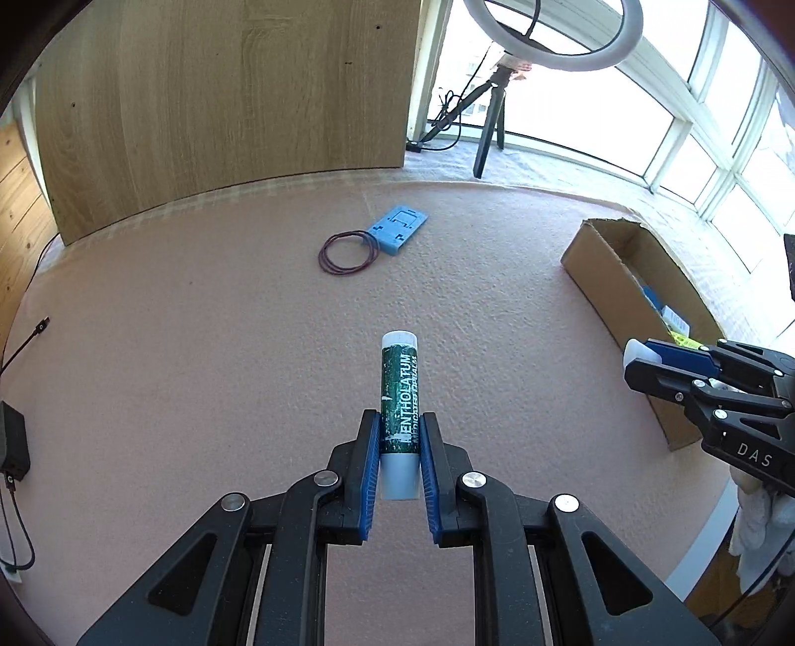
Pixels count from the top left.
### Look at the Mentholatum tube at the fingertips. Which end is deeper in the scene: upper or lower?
The upper end.

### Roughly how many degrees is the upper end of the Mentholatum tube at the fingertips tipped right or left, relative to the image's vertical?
0 deg.

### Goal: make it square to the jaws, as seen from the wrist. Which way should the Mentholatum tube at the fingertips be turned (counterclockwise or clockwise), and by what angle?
0 deg.

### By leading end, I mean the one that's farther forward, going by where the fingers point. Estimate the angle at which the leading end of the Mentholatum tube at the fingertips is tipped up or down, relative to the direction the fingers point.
Up by 46 deg.

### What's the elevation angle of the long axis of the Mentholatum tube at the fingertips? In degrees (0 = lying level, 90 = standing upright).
4 deg.

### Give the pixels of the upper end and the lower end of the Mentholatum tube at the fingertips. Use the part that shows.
<399, 330> and <400, 500>

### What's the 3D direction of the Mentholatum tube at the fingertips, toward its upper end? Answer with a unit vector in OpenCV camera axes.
[0.00, -0.85, 0.52]

